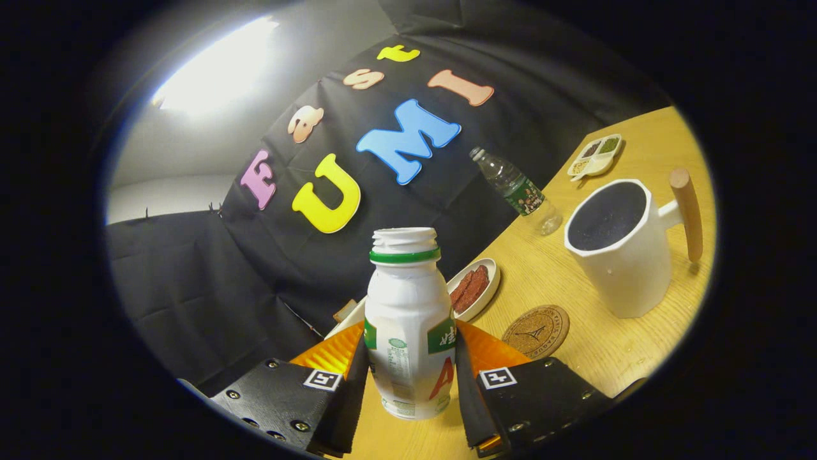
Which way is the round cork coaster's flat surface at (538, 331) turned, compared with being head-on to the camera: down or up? up
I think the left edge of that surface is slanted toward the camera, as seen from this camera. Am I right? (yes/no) no
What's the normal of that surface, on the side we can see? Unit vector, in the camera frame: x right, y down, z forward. (-0.74, -0.68, 0.06)
